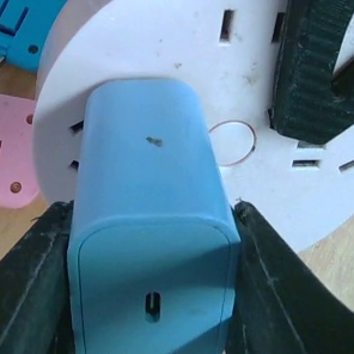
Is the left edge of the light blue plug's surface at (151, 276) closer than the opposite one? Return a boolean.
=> true
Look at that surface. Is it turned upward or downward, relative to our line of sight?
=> downward
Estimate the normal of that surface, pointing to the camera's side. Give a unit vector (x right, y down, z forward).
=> [0.15, 0.59, -0.79]
